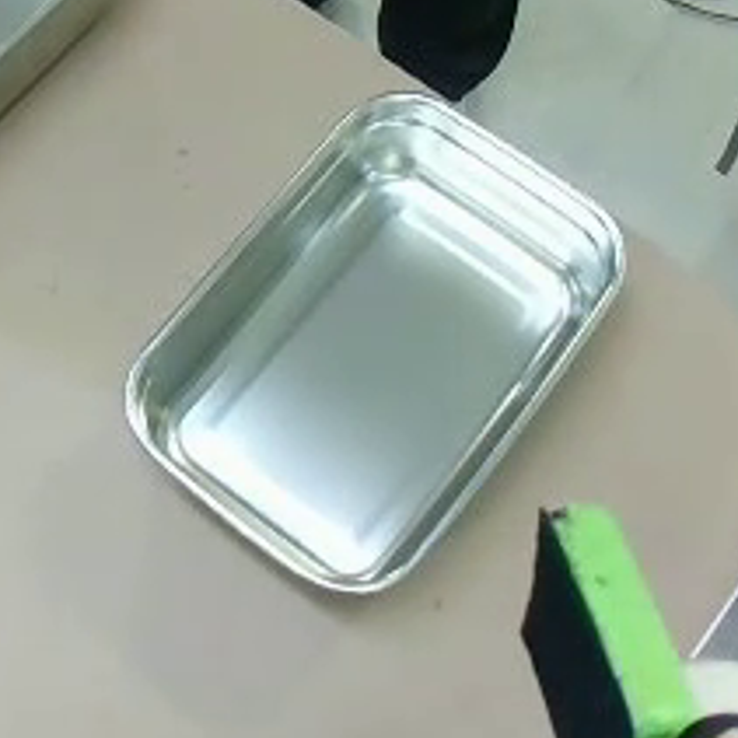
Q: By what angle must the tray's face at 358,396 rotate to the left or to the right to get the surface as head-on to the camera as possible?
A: turn it left by 4 degrees
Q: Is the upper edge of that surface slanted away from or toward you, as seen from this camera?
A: away
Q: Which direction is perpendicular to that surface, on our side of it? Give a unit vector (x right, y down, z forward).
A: (0.07, -0.32, -0.95)
